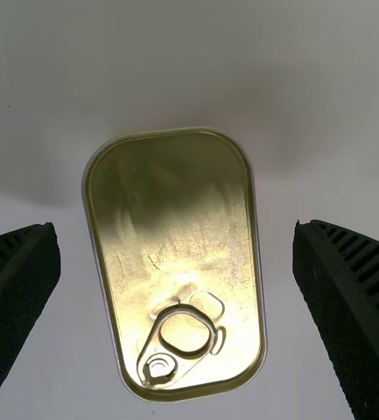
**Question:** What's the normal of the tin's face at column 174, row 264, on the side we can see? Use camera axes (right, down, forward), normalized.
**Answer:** [0.08, 0.23, -0.97]

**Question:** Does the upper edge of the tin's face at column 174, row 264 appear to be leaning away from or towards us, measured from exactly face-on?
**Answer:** towards

